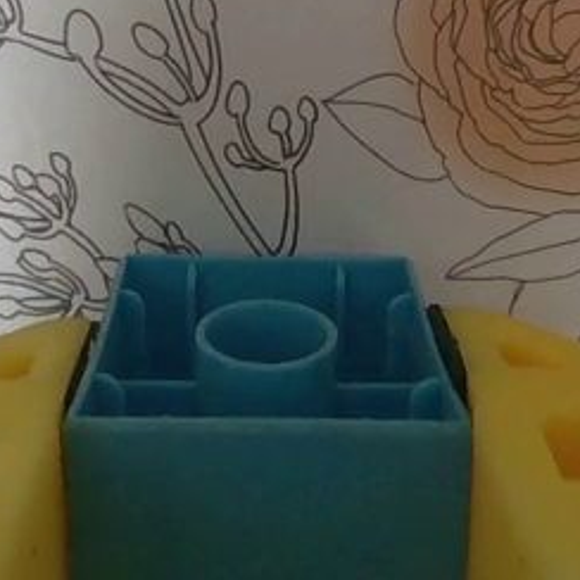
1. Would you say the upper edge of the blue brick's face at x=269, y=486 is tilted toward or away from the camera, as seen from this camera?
Toward.
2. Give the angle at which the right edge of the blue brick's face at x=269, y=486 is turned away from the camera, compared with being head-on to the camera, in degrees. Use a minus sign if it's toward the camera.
-2
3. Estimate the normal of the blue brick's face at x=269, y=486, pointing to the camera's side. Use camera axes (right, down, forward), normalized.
[0.00, 0.44, -0.90]
